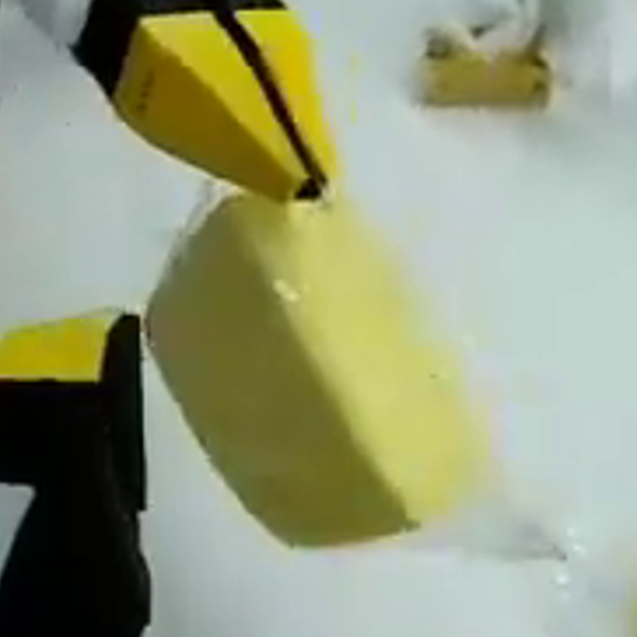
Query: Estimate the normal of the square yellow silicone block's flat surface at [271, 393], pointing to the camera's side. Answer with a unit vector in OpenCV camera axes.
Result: [-0.66, 0.29, -0.70]
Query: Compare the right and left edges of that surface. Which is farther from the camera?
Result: Left
